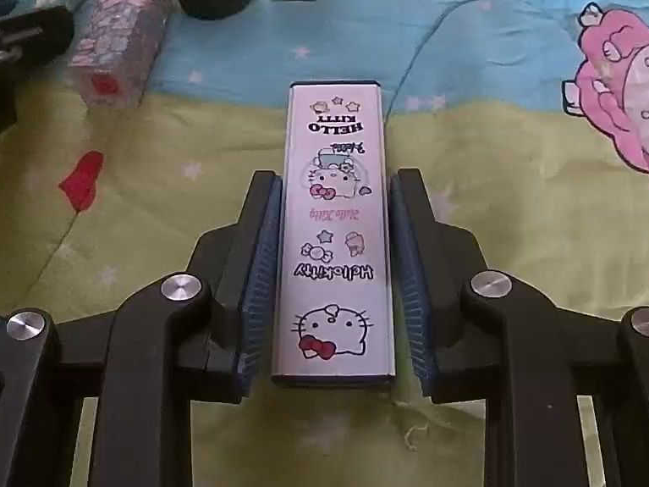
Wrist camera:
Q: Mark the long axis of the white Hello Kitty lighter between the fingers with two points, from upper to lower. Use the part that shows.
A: column 331, row 81 and column 334, row 384
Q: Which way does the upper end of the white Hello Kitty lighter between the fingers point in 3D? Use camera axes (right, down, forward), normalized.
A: (0.00, -0.94, 0.35)
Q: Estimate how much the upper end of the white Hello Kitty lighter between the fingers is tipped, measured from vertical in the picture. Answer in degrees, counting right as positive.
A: -1
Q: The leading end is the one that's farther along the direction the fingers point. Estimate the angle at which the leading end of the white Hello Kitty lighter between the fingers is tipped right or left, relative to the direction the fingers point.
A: left by 1 degree
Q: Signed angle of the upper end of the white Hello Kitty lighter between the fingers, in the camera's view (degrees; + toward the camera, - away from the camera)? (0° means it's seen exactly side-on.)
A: -24
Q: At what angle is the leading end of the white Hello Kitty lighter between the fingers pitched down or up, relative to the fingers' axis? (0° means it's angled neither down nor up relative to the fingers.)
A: up by 34 degrees
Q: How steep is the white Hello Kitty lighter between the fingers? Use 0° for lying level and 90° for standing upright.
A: 4 degrees
